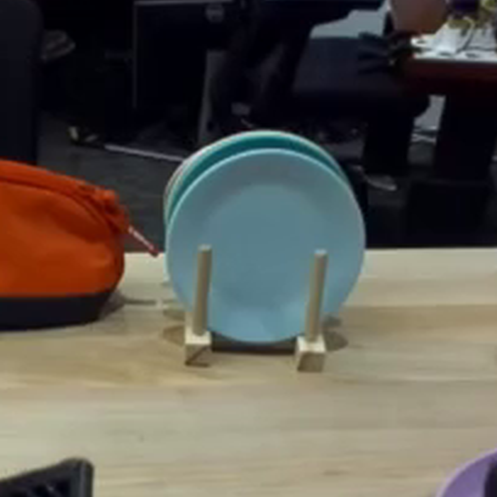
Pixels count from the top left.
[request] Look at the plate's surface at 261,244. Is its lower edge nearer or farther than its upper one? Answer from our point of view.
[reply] farther
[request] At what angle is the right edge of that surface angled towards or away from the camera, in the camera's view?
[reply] 6° away
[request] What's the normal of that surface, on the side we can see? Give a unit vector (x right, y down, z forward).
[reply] x=0.08, y=0.28, z=-0.96
